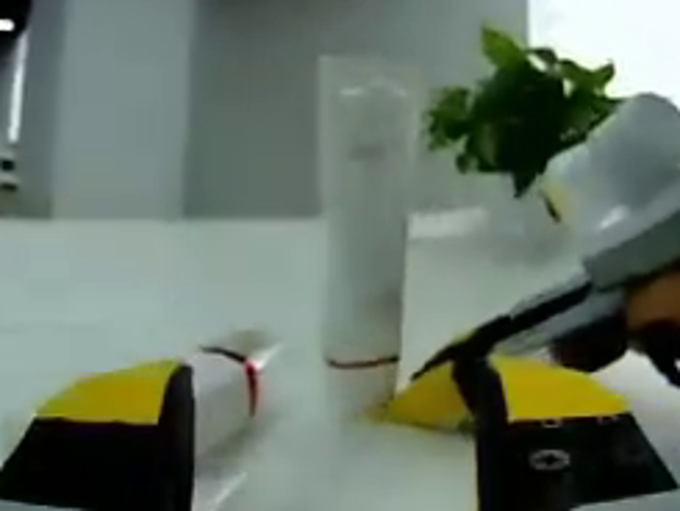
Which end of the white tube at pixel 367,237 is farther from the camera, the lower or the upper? the lower end
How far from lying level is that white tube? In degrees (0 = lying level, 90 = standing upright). 87°
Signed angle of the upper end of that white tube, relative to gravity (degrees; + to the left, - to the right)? 1
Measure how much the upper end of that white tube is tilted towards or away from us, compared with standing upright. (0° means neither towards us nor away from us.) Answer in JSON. {"direction": "towards", "degrees": 3}
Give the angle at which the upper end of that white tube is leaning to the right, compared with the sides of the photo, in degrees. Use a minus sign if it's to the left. 2
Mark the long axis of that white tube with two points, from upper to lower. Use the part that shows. 370,59 and 361,415
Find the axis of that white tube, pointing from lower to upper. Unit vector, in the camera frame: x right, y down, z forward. [0.02, -0.98, -0.21]
